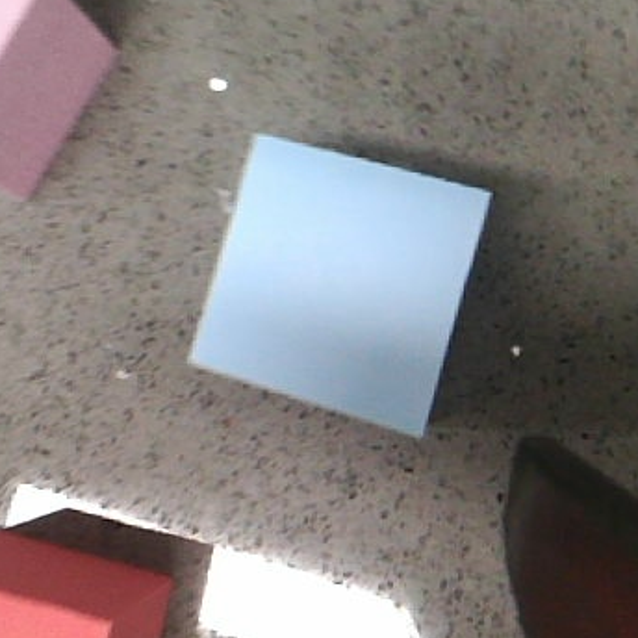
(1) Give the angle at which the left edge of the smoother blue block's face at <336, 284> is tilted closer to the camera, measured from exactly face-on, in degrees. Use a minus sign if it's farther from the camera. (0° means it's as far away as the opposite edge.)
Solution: -5
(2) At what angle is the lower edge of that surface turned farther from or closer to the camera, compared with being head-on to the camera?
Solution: 5 degrees closer to the camera.
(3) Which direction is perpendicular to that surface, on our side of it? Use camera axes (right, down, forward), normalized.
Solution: x=-0.11, y=-0.05, z=-0.99
